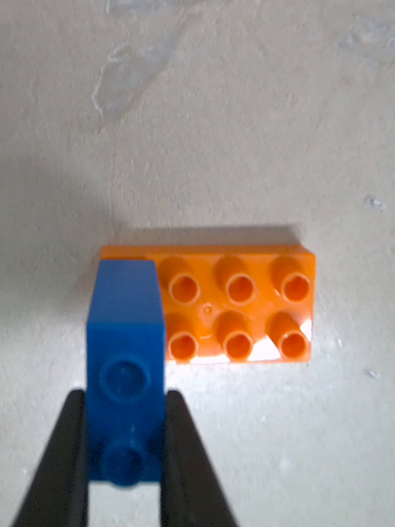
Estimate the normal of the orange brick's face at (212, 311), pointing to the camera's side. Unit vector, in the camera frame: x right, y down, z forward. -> x=0.17, y=0.24, z=-0.96
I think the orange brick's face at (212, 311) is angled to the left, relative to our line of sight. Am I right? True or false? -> False.
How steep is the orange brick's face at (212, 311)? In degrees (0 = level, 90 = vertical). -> 4°.
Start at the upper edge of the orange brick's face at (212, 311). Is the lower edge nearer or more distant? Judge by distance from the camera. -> More distant.
